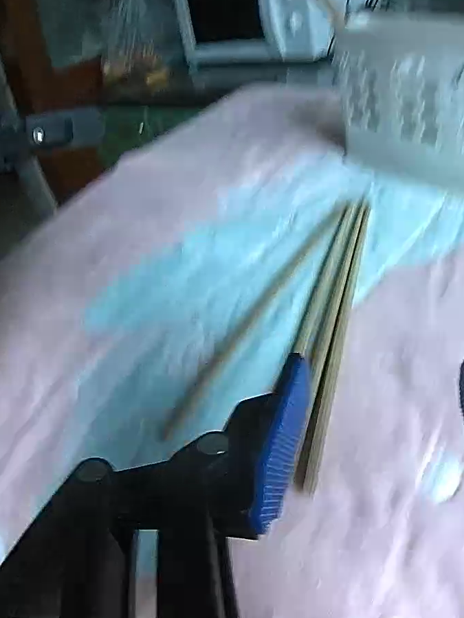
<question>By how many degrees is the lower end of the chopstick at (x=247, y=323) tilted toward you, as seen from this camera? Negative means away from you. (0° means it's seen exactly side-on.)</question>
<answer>26</answer>
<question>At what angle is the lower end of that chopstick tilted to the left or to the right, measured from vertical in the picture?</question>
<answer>38 deg to the left</answer>
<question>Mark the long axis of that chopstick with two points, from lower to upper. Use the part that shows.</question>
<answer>(x=161, y=438) and (x=339, y=210)</answer>
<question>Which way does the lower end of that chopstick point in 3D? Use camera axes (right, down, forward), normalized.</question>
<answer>x=-0.59, y=0.70, z=-0.40</answer>
